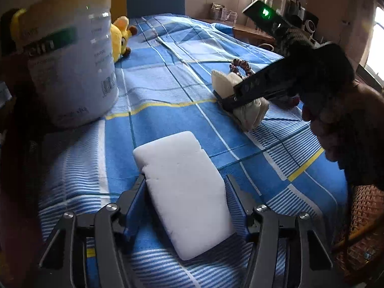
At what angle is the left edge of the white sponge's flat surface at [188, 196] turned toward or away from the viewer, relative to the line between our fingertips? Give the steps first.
Normal (right, down, forward): [0.12, -0.55, -0.83]
Line between the fingertips: [1.00, 0.00, 0.06]
Result: Toward the viewer by 4 degrees
